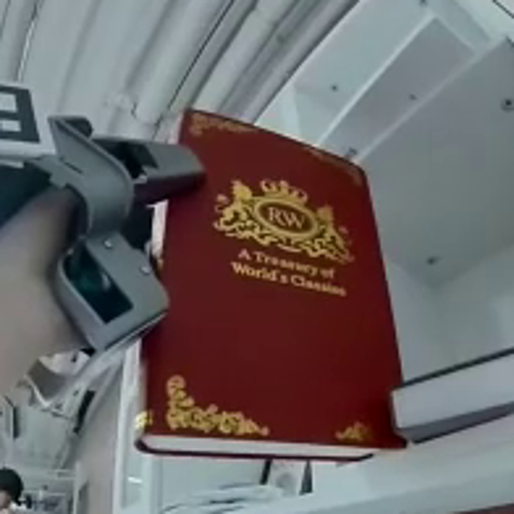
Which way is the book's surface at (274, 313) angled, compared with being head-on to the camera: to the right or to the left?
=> Right
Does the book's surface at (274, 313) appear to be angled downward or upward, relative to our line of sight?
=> Up
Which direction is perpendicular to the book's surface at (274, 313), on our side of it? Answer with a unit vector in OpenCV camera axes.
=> [0.34, -0.58, -0.74]
